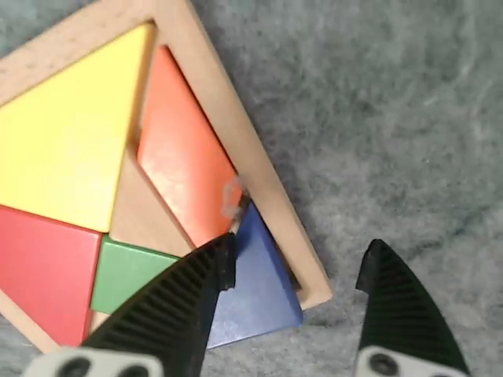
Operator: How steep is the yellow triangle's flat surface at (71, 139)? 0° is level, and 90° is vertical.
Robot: 1 degree
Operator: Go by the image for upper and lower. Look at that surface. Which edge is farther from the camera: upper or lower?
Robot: The lower edge
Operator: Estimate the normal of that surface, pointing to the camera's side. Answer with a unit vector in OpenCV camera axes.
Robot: (-0.06, 0.43, -0.90)
